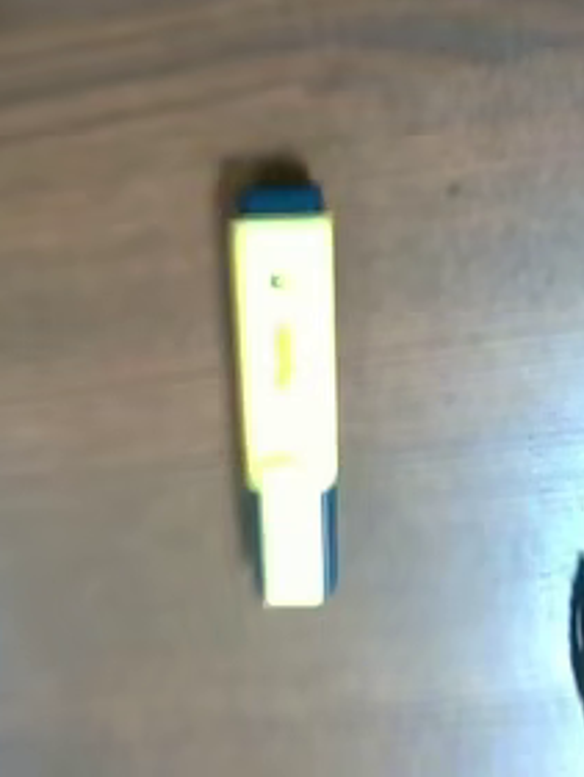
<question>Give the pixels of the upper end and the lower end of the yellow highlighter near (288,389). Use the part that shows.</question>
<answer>(278,183) and (298,607)</answer>
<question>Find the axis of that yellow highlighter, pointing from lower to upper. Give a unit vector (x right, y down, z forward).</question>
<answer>(-0.04, -0.94, -0.33)</answer>
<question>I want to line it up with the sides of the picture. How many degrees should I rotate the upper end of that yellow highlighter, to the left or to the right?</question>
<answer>turn it to the right by 3 deg</answer>
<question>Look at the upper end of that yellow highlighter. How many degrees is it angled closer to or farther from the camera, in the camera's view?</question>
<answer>closer to the camera by 20 deg</answer>
